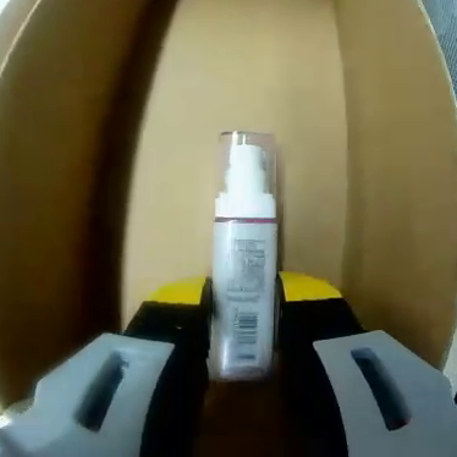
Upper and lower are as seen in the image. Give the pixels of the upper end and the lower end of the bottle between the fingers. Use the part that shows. x=248, y=133 and x=242, y=380
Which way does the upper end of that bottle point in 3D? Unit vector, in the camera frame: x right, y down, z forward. (0.04, -0.99, 0.10)
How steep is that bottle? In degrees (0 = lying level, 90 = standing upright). 7 degrees.
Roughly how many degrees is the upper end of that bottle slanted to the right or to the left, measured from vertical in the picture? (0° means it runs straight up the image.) Right by 1 degree.
